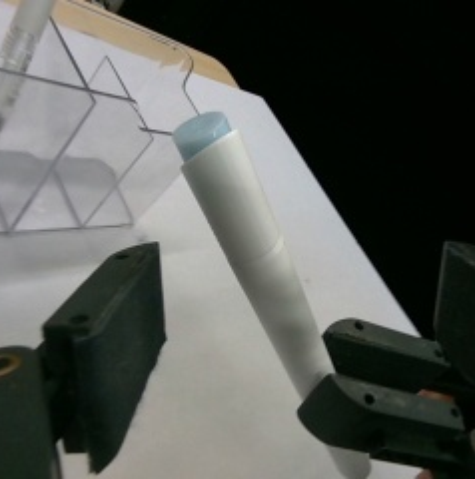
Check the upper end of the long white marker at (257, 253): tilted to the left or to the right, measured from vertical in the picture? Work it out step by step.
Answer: Ends: upper (197, 116); lower (317, 392)
Result: To the left.
